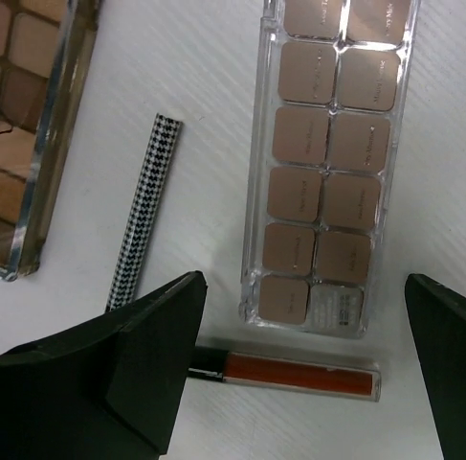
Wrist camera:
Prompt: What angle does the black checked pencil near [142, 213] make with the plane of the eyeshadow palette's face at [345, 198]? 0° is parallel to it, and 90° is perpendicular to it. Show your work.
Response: Ends: upper [169, 117]; lower [116, 312]
Axis, lower to upper (right, down, forward): x=0.30, y=-0.90, z=-0.32
Other normal: x=-0.28, y=0.23, z=-0.93
Result: 0 degrees

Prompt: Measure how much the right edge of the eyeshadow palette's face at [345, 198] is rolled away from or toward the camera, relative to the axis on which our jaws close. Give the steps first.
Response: Normal (right, down, forward): x=-0.28, y=0.23, z=-0.93
Line between the fingertips: x=0.98, y=-0.01, z=-0.20
Result: 5 degrees toward

